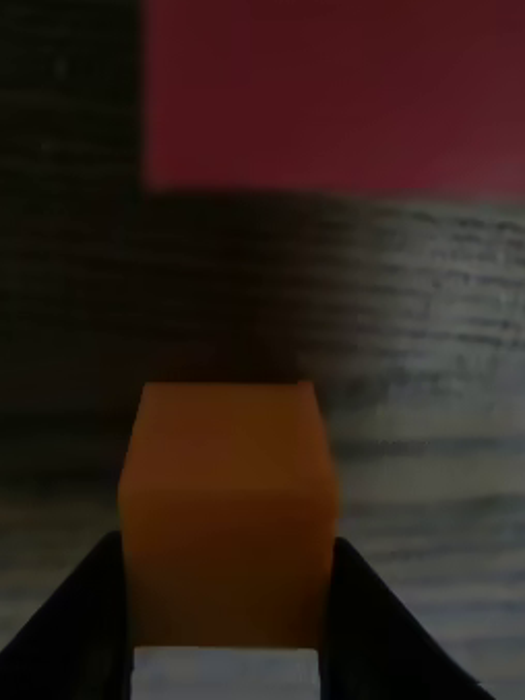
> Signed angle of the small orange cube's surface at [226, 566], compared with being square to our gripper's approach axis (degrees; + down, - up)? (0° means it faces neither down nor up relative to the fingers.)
-8
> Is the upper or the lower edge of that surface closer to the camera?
upper
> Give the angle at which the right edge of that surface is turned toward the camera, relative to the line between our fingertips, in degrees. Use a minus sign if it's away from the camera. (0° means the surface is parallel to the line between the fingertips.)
-4
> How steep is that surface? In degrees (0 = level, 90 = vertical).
3°
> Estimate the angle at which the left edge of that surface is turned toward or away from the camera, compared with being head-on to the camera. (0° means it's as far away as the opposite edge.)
1° toward
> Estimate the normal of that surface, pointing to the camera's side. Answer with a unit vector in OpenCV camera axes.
x=0.06, y=0.34, z=-0.94
